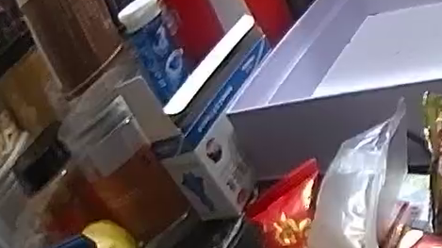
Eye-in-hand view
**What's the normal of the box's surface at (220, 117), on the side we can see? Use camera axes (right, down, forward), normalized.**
(0.68, -0.15, -0.72)

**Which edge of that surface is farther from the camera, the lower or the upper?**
Upper.

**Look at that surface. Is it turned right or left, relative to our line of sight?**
Right.

